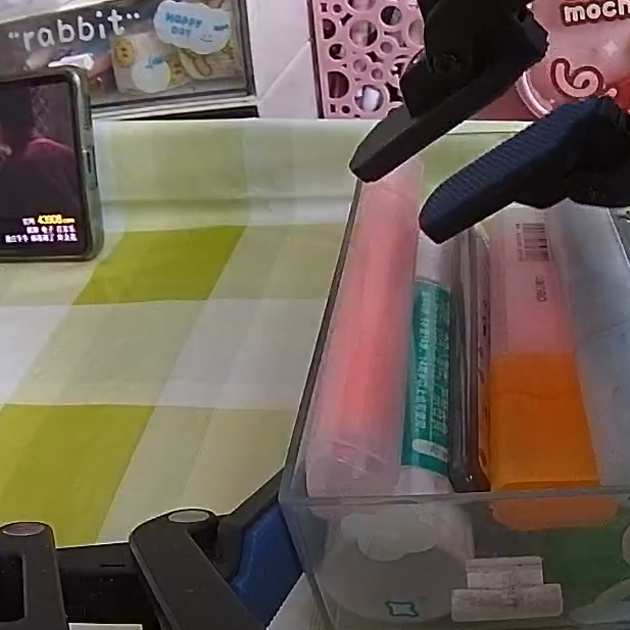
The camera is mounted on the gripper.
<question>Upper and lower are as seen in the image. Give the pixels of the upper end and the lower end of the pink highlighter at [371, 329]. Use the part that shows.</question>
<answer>[397, 156] and [350, 502]</answer>
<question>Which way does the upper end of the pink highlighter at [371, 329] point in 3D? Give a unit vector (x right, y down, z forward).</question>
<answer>x=0.14, y=-0.56, z=0.81</answer>
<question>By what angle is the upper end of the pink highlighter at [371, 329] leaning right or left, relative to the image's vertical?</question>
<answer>Right by 8°.</answer>
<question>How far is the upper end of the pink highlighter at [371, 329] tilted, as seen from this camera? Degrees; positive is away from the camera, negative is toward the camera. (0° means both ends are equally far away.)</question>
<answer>59</answer>
